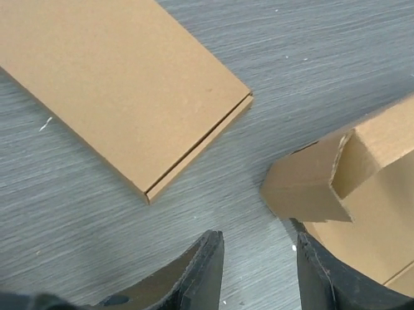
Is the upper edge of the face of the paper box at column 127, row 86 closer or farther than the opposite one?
Farther.
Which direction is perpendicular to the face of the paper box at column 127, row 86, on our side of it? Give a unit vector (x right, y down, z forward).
[0.11, -0.33, -0.94]
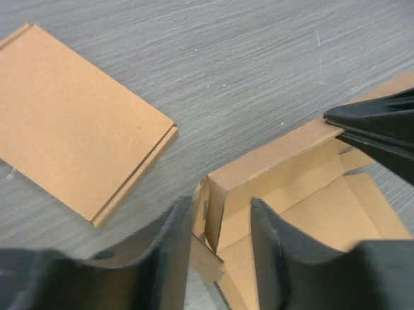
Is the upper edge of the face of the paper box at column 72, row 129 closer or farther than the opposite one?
Farther.
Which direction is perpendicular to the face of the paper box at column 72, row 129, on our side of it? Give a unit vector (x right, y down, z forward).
[0.12, -0.34, -0.93]
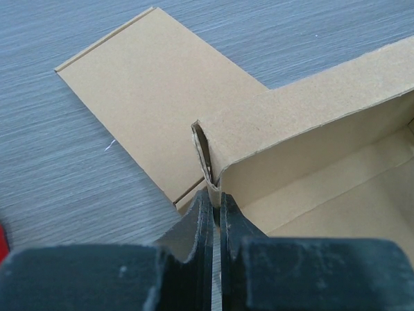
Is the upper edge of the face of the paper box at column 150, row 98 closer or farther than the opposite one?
Farther.
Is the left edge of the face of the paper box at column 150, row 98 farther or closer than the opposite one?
Farther.
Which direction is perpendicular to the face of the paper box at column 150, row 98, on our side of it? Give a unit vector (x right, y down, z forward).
[-0.11, -0.44, -0.89]
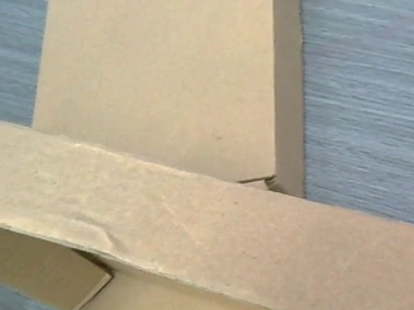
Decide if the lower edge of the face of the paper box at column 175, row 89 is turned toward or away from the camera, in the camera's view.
Toward.
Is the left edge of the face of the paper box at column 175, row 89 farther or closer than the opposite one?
Farther.
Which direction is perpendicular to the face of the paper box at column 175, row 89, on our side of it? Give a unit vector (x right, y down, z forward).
[-0.46, -0.49, -0.74]
